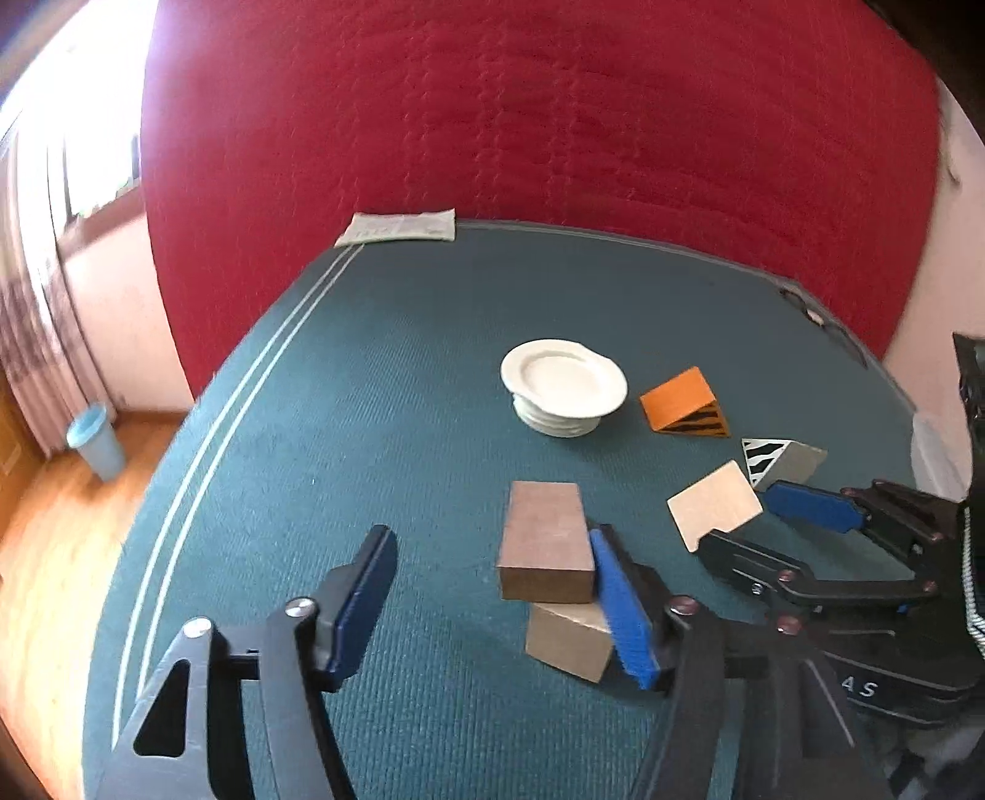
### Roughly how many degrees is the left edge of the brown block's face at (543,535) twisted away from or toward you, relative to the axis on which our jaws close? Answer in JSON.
{"direction": "away", "degrees": 4}

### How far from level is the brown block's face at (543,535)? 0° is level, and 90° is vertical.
28°.

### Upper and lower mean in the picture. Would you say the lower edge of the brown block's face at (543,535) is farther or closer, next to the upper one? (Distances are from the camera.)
Closer.

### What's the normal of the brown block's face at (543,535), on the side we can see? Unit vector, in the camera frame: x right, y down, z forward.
[-0.05, -0.97, -0.24]

